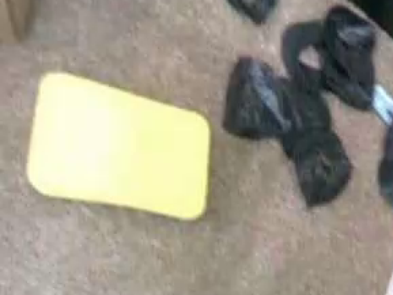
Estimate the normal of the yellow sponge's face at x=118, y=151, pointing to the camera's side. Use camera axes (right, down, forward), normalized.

x=0.15, y=-0.26, z=-0.96

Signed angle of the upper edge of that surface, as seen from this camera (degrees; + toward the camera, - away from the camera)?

-14

